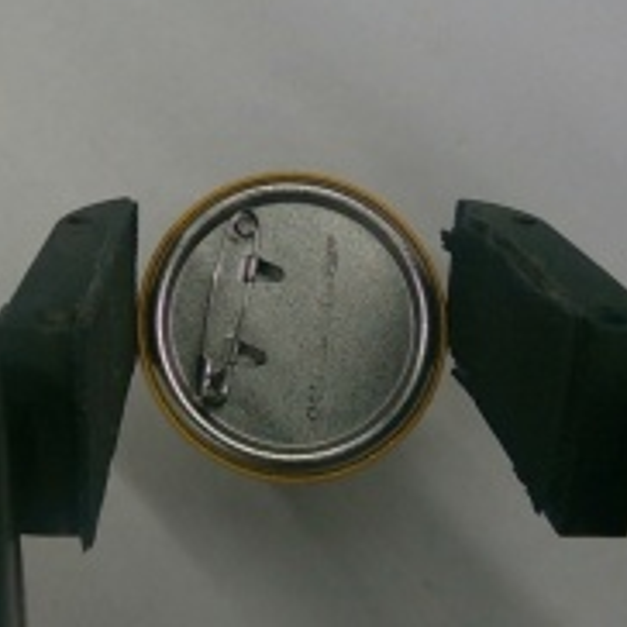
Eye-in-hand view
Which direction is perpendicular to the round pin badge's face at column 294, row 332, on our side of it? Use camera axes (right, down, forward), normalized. x=0.11, y=-0.10, z=-0.99
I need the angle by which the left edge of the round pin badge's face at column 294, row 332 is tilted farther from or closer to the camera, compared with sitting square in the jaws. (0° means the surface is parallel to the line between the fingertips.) Farther by 1 degree.
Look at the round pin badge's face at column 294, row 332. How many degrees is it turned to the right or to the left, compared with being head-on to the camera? Right by 5 degrees.
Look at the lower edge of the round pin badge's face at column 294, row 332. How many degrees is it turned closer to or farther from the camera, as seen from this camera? Closer by 5 degrees.
